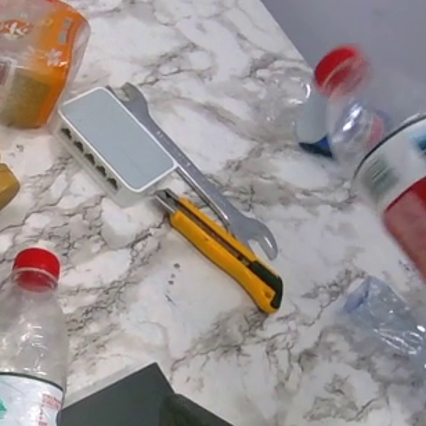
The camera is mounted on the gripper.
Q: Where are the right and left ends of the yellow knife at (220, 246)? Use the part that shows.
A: (285, 302) and (157, 192)
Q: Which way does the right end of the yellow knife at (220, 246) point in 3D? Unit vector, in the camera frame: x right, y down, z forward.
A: x=0.75, y=0.66, z=0.04
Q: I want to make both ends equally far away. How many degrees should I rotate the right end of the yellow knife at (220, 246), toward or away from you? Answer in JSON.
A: {"turn": "toward", "degrees": 5}
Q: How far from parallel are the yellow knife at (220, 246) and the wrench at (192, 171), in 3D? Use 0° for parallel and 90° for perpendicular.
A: 11°.
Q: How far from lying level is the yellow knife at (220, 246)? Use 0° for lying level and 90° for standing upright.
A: 2°.
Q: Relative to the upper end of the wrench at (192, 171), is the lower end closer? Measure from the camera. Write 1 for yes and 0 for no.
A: 1
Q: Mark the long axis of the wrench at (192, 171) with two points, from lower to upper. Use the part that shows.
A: (270, 261) and (113, 81)
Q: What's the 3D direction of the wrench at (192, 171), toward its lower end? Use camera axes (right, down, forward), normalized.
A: x=0.65, y=0.76, z=-0.08
